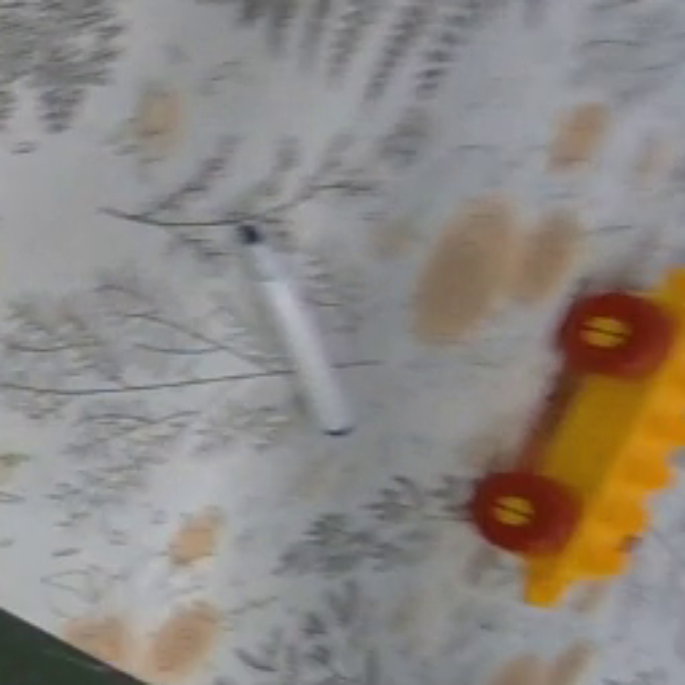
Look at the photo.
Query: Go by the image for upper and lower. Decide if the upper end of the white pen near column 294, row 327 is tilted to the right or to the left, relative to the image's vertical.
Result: to the left
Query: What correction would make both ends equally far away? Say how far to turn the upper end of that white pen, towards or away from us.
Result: turn it 46° away from us
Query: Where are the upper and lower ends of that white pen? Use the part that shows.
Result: column 247, row 223 and column 342, row 434
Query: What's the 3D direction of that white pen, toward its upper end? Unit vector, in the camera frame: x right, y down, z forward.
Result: (-0.23, -0.64, -0.73)
